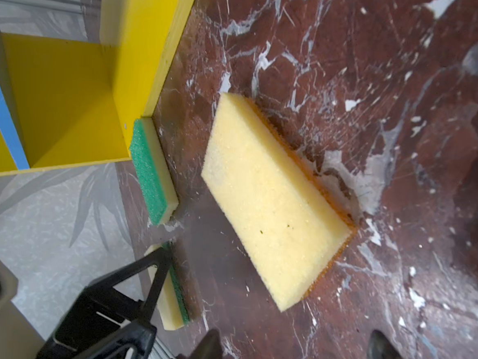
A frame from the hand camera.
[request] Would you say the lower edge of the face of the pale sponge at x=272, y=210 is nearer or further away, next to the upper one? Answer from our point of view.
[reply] Further away.
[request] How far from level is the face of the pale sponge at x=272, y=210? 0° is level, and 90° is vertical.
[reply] 2 degrees.
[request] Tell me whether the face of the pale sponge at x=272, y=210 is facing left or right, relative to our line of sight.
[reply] Left.
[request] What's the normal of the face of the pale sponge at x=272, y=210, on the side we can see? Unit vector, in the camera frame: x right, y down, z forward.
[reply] [-0.84, 0.16, -0.52]
